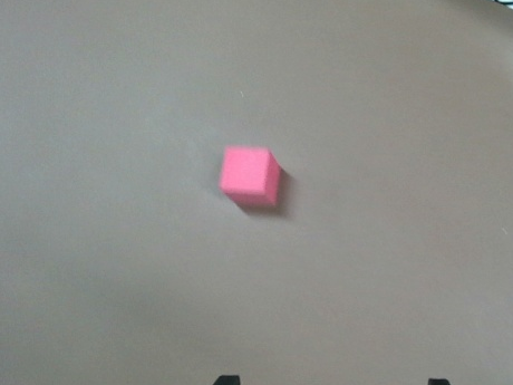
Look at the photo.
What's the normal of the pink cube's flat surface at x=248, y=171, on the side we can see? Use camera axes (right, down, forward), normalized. x=-0.31, y=-0.32, z=-0.90
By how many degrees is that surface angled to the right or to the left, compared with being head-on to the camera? 20 deg left
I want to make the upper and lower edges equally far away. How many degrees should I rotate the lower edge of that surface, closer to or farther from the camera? Turn it 23 deg farther from the camera
